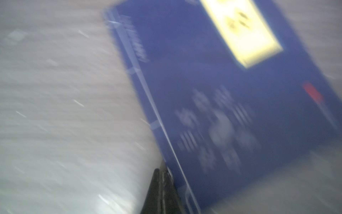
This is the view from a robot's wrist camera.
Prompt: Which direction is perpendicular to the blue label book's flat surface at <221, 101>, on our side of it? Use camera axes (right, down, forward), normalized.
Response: (-0.02, -0.14, -0.99)

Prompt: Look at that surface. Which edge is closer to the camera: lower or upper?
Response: lower

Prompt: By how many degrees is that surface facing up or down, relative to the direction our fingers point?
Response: up by 35 degrees

